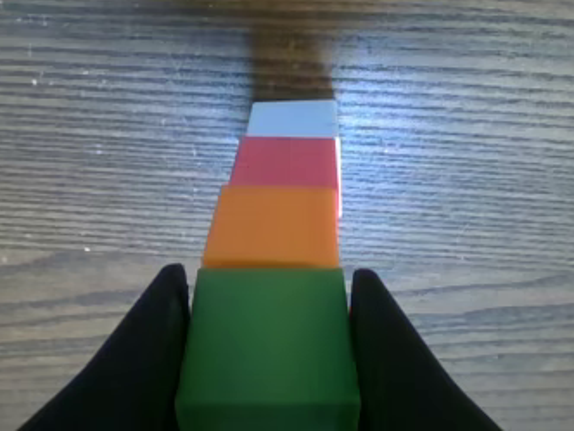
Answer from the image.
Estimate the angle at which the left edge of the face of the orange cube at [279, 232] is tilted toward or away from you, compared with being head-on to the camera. toward by 3°
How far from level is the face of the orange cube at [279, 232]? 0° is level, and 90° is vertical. 89°
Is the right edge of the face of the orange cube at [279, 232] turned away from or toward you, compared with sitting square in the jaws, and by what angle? 0°
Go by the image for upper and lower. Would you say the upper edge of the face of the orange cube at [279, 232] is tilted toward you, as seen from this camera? no
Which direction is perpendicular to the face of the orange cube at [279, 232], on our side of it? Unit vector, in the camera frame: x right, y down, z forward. [0.03, -0.82, -0.58]
